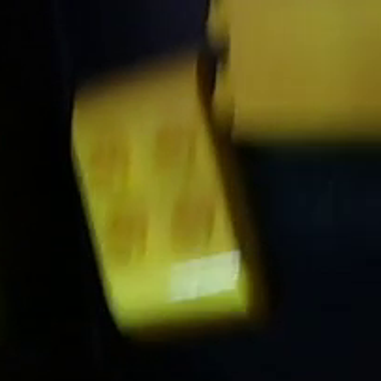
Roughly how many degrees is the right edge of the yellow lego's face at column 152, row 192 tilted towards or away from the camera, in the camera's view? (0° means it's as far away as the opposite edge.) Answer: 23 degrees towards the camera
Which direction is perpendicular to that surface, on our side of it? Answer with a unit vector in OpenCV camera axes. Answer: (-0.35, -0.05, -0.94)
